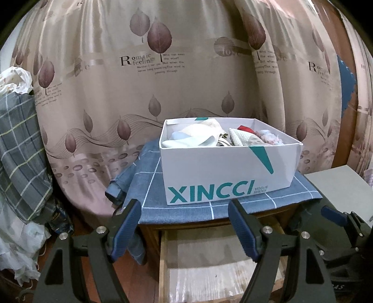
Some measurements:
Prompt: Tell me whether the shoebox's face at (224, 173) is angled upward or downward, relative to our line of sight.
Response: Down.

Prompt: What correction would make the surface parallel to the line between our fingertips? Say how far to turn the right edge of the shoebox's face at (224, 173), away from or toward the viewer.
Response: Turn it 3 degrees toward the viewer.

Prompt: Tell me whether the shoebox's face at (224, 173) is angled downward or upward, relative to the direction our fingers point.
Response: Down.

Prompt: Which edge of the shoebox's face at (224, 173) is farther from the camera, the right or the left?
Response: Right.

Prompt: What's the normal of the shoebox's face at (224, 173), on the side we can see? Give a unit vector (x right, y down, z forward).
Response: [0.08, 0.45, -0.89]

